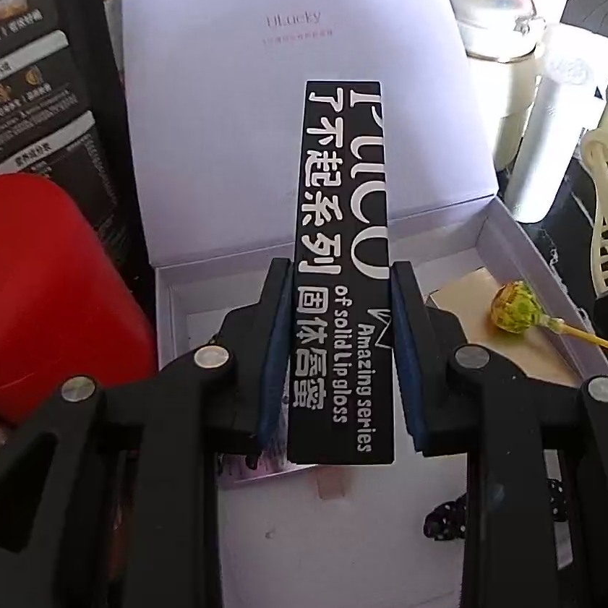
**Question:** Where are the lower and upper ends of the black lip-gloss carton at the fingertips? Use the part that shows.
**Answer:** (341, 465) and (342, 80)

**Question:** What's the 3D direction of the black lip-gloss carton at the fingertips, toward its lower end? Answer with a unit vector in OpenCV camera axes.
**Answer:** x=-0.04, y=0.97, z=-0.26

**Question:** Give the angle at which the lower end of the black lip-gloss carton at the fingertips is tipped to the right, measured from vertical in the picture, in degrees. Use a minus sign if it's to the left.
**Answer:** 0

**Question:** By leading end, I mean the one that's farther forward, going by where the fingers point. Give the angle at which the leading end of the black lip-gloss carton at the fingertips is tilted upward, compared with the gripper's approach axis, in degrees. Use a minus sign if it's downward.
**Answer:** 41

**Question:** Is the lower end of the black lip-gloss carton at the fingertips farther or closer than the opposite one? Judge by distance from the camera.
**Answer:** closer

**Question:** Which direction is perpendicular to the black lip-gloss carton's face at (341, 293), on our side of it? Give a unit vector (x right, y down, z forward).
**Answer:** x=-0.05, y=-0.25, z=-0.97

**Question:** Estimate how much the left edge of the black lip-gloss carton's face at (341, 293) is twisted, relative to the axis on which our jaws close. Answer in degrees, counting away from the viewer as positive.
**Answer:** 0

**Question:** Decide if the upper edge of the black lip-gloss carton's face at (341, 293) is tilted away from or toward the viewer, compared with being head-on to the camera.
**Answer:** away from the viewer

